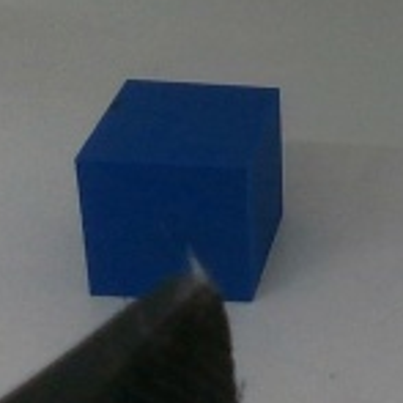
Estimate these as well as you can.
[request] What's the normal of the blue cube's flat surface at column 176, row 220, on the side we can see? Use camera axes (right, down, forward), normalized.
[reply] [-0.23, 0.57, -0.79]
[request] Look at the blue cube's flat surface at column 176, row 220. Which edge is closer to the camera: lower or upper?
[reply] the upper edge
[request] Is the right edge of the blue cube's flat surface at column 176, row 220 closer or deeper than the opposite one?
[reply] closer
